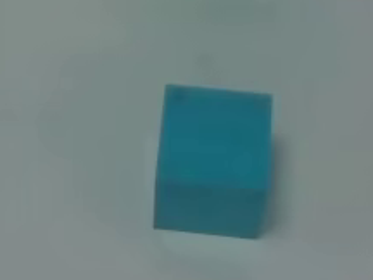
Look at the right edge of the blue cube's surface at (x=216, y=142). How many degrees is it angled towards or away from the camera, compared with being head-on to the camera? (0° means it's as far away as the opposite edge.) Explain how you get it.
Normal (right, down, forward): (0.05, -0.50, -0.87)
Result: Away by 5 degrees
